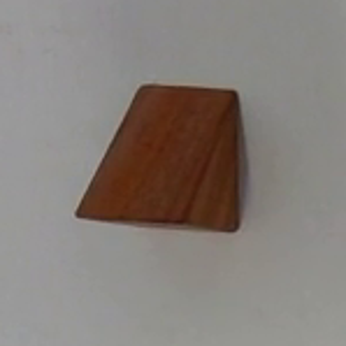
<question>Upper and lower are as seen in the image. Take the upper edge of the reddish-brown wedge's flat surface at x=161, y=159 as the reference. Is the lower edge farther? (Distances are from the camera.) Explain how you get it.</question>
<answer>Normal (right, down, forward): [-0.22, -0.77, -0.59]
Result: No</answer>
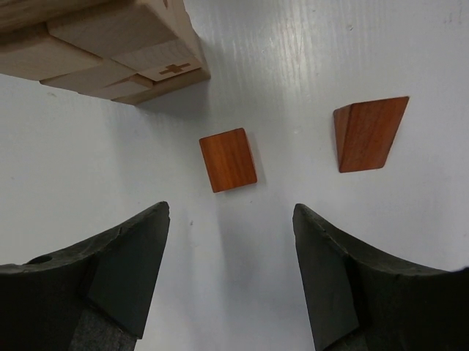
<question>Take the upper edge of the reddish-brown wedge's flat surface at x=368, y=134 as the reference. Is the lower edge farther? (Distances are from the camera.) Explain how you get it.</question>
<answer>Normal (right, down, forward): [0.00, 0.80, -0.59]
Result: Yes</answer>
